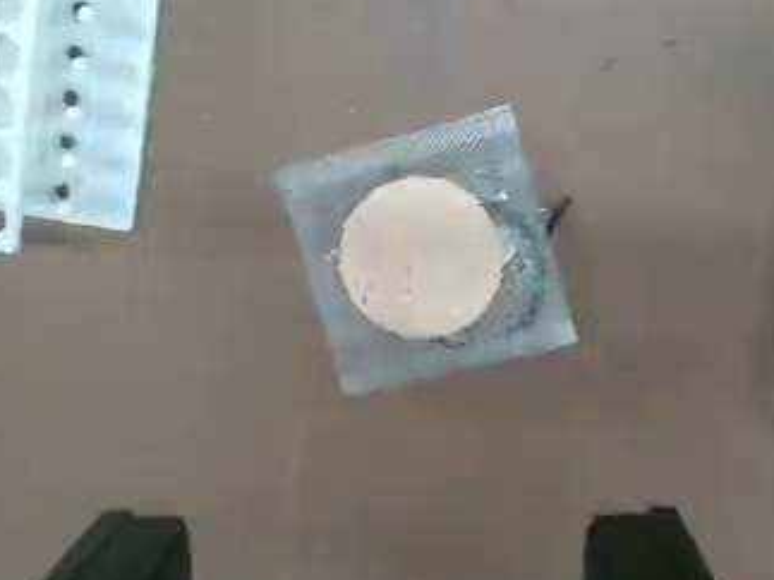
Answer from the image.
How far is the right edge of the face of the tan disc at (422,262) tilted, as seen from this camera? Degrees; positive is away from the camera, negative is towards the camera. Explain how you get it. Normal (right, down, forward): [-0.13, 0.24, -0.96]
Result: -6
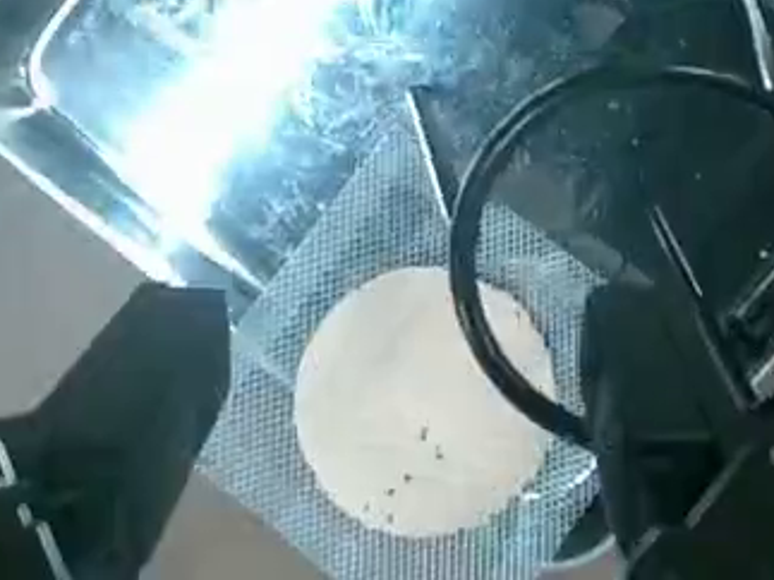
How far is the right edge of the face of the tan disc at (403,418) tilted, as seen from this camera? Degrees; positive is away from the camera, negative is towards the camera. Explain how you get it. Normal (right, down, forward): [0.00, 0.16, -0.99]
Result: 1
